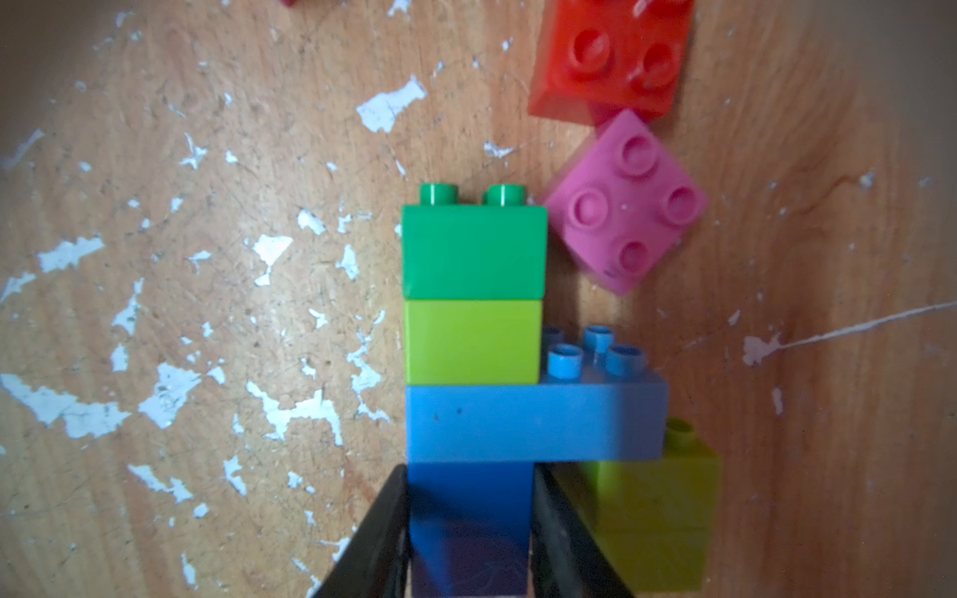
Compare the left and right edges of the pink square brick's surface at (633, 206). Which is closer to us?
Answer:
left
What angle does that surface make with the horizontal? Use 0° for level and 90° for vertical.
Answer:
1 deg
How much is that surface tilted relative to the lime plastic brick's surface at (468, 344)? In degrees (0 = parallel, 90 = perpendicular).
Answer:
2 deg
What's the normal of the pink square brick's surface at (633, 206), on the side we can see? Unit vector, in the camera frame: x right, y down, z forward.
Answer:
x=0.07, y=0.20, z=-0.98
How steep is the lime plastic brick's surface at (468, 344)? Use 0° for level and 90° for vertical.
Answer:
2 deg
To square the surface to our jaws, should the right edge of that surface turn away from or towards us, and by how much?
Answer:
turn it towards us by 3 deg
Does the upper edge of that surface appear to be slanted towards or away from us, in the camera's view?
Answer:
towards
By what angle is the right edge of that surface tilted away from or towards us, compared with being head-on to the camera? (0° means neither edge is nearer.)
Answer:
away by 2 deg
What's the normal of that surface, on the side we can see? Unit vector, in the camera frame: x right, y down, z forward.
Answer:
x=0.06, y=0.16, z=-0.98
